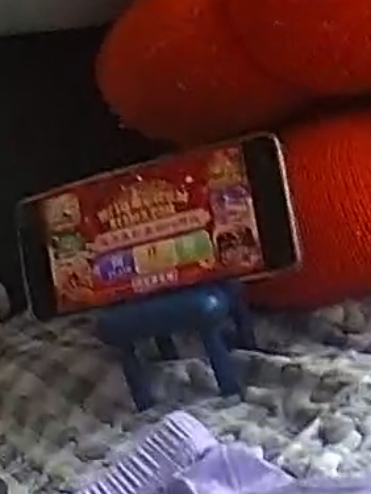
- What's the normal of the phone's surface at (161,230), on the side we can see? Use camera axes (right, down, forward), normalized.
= x=-0.40, y=-0.14, z=-0.90
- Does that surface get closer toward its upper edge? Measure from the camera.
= no
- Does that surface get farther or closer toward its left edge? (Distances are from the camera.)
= farther
